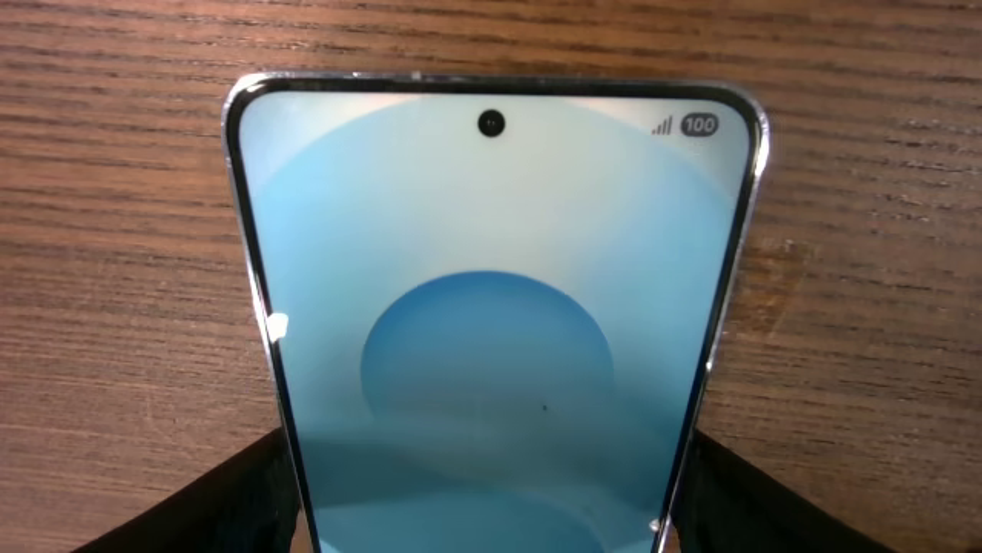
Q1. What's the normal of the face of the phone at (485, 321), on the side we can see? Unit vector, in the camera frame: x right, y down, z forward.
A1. x=-0.01, y=0.37, z=-0.93

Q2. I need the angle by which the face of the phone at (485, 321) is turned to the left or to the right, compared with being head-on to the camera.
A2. left by 1 degree

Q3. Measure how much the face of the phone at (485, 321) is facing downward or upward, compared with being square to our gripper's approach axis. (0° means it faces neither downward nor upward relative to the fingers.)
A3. up by 4 degrees

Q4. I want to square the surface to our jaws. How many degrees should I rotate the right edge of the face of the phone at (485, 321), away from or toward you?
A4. 0 degrees

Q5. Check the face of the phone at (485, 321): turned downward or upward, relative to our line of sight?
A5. down

